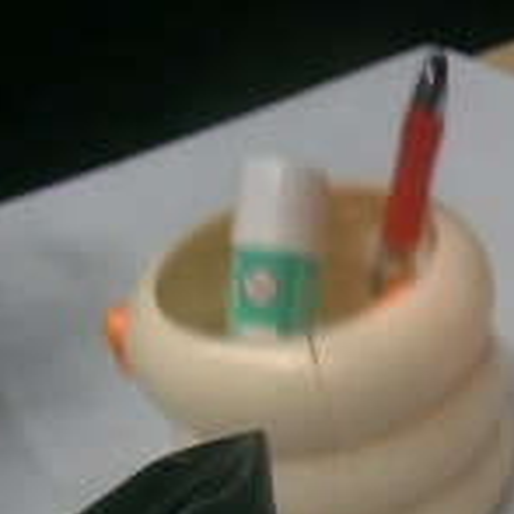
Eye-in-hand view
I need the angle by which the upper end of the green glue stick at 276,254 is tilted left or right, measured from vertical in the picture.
7° right

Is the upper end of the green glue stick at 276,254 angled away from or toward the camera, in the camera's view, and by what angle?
8° away

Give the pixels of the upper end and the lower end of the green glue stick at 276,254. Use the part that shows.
287,160 and 266,344

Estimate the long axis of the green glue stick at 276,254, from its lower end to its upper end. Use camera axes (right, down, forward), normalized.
x=0.14, y=-0.98, z=0.12

